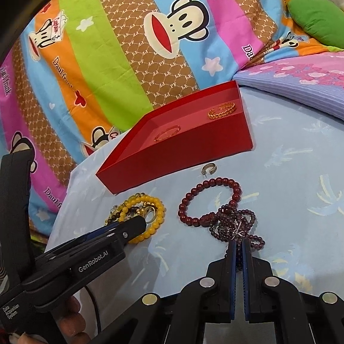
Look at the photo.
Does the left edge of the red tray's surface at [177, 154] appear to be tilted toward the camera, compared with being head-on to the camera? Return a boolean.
False
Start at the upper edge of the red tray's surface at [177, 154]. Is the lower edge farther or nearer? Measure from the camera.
Farther
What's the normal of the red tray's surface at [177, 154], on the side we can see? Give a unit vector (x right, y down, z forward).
[-0.19, 0.65, -0.74]
